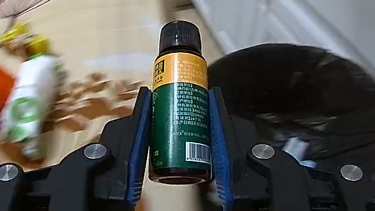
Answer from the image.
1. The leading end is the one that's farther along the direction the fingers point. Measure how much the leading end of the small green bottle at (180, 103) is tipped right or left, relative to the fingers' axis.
Right by 1 deg
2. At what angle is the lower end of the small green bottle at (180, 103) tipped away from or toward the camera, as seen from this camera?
Toward the camera by 30 deg
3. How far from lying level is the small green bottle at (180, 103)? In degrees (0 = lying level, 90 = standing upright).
10 deg
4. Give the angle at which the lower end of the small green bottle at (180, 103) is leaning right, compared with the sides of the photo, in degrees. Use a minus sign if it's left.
-1
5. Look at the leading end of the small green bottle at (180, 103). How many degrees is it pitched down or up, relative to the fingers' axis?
Up by 32 deg
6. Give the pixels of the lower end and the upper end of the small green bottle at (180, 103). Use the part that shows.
(179, 184) and (182, 21)
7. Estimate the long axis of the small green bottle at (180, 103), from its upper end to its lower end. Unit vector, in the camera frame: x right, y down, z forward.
[0.00, 0.89, -0.46]
